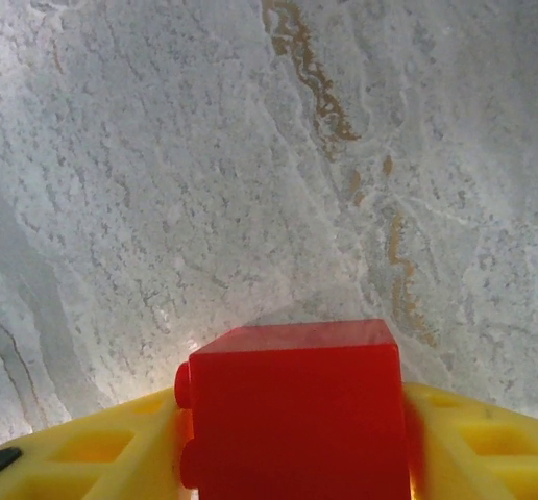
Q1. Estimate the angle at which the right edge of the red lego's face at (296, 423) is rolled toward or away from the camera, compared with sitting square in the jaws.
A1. 5° toward the camera

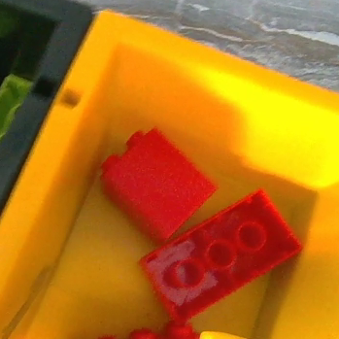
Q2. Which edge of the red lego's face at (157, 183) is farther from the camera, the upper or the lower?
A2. the upper edge

